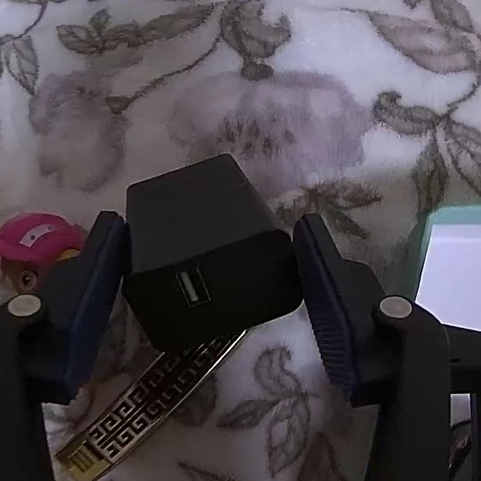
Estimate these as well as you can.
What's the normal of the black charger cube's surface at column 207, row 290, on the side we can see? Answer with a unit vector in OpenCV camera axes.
(0.20, 0.50, -0.84)
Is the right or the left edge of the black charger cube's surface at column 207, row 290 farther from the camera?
the right edge
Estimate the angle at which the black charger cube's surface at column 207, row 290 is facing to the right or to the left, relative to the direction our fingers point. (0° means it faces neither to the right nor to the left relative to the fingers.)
7° to the right
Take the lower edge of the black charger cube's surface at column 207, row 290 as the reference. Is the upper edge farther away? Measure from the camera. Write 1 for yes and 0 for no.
0
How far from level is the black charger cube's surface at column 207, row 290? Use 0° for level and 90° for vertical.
47°
